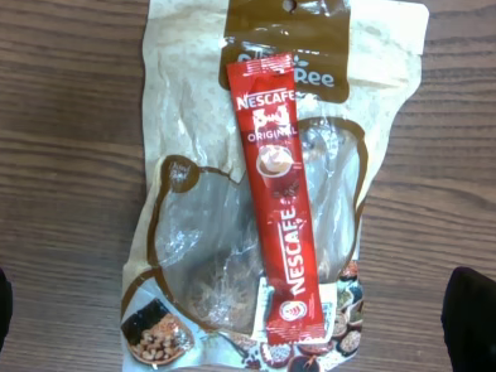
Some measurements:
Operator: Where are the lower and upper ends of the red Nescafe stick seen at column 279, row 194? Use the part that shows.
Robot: column 306, row 341 and column 254, row 58
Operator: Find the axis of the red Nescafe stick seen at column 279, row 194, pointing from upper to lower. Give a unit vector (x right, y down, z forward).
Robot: x=0.18, y=0.96, z=0.23
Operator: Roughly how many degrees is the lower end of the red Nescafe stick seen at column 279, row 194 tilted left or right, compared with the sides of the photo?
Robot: Right by 10°.
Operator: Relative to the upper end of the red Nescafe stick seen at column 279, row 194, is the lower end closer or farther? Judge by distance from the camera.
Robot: Farther.
